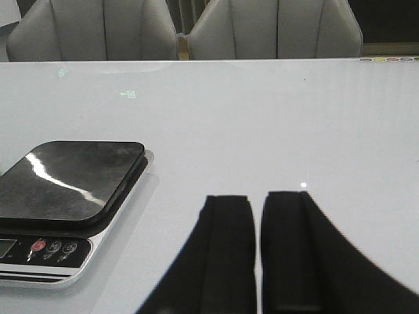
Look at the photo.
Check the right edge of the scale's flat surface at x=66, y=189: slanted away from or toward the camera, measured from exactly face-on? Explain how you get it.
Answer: Normal (right, down, forward): [-0.09, -0.84, -0.53]
Result: toward
